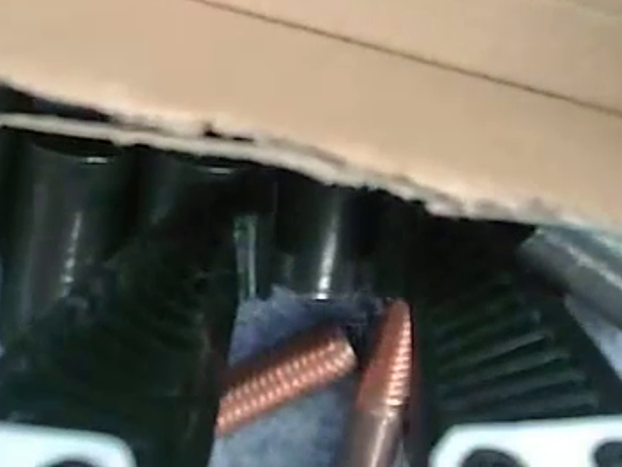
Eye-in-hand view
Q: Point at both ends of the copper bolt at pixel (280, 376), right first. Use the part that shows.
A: (348, 341) and (208, 413)
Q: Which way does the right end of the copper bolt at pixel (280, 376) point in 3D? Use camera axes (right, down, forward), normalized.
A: [0.87, -0.44, -0.23]
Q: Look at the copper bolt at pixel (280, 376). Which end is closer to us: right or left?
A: the right end
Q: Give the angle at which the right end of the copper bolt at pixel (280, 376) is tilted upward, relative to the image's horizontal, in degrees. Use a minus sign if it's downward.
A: 27
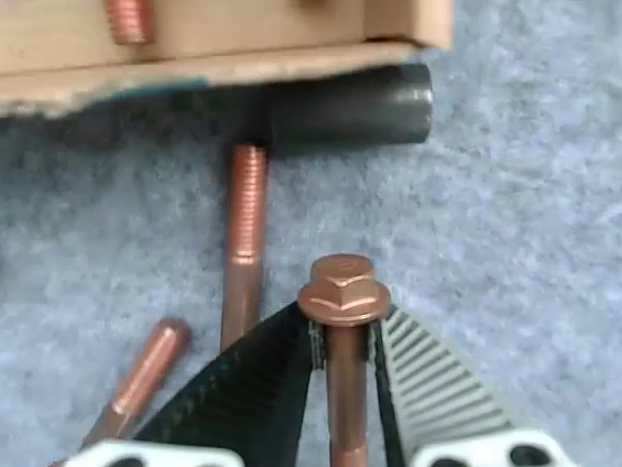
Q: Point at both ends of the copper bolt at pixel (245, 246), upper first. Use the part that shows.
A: (251, 144) and (238, 351)
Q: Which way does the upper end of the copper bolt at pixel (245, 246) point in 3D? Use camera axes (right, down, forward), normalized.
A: [0.10, -0.94, -0.31]
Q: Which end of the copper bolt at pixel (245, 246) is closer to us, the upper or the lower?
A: the upper end
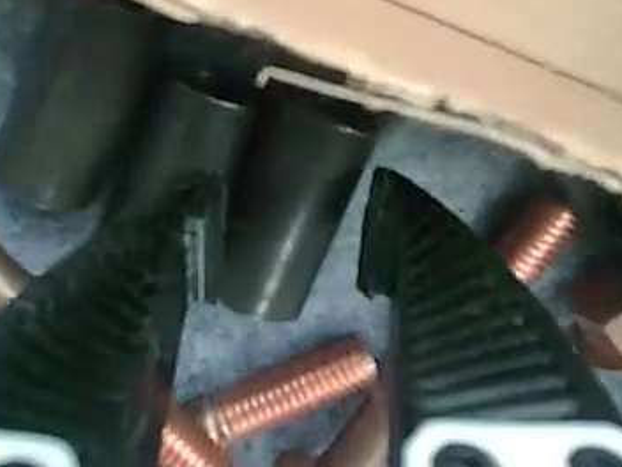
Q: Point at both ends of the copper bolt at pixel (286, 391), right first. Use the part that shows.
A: (372, 353) and (198, 430)
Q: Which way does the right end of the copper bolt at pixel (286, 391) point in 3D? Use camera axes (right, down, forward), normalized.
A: [0.92, -0.39, 0.01]
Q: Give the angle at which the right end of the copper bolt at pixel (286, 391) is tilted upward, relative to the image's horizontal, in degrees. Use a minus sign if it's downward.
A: 24
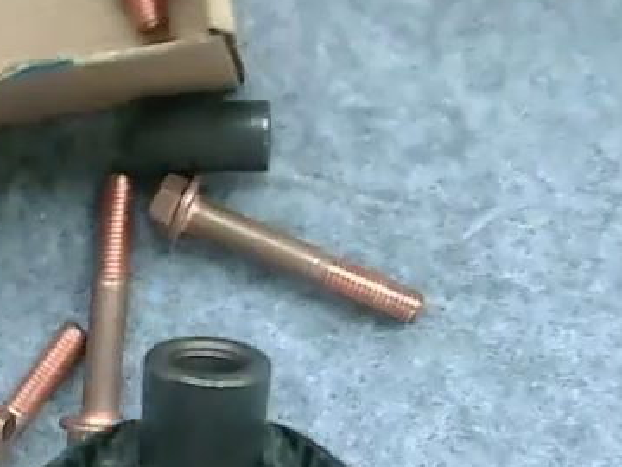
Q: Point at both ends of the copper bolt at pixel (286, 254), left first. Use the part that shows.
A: (152, 195) and (421, 313)
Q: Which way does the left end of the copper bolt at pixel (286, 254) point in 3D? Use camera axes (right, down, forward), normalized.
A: [-0.91, -0.40, -0.08]
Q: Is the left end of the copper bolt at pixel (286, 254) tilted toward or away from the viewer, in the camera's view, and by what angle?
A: toward the viewer by 3 deg
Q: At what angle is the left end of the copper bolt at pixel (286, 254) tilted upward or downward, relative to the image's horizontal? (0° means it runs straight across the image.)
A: upward by 24 deg
